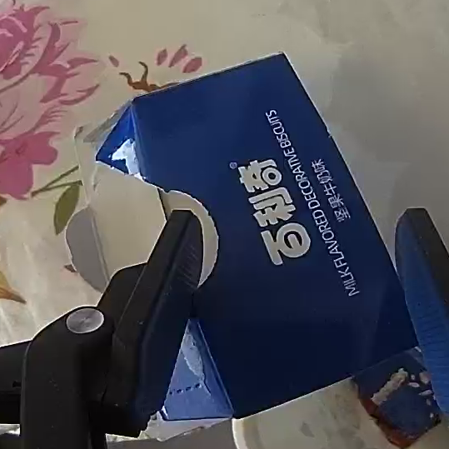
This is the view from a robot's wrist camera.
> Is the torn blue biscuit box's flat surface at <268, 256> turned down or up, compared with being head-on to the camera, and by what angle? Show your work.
Normal (right, down, forward): x=-0.12, y=-0.27, z=-0.96
Result: up by 12 deg
